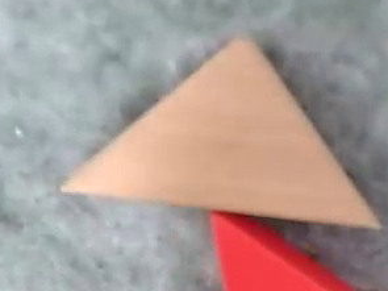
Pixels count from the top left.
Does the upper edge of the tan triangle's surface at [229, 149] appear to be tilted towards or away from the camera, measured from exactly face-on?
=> towards the camera
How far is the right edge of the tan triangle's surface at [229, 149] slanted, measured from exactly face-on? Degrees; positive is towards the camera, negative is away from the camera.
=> 7
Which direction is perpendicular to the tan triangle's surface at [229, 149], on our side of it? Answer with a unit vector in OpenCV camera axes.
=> x=-0.17, y=0.30, z=-0.94
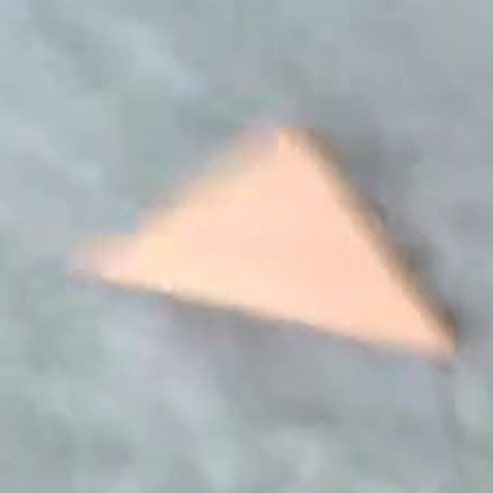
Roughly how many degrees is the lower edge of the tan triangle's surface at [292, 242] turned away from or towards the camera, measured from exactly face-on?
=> 1° away from the camera
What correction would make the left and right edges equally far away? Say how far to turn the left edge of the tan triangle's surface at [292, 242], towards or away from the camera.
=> turn it 13° towards the camera
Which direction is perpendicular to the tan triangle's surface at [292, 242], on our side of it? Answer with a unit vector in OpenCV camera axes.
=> x=-0.26, y=0.03, z=-0.97
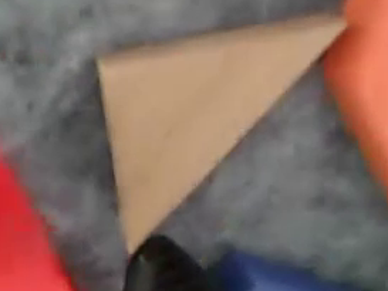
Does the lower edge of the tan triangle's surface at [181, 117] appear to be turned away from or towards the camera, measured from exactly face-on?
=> away from the camera
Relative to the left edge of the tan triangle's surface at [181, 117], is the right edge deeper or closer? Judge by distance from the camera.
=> deeper
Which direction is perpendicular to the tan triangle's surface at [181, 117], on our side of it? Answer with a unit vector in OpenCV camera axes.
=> x=0.19, y=0.41, z=-0.89
